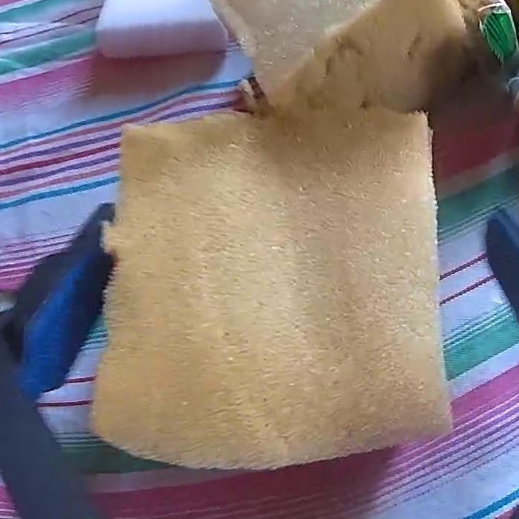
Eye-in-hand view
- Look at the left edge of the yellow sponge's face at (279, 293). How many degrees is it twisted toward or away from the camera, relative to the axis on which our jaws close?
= Toward the camera by 2 degrees
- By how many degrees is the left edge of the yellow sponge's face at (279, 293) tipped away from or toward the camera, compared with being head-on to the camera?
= Away from the camera by 1 degree
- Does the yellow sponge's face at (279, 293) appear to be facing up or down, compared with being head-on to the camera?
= Up
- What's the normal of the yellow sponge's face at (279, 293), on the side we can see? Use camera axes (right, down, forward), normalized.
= (-0.06, -0.29, -0.95)
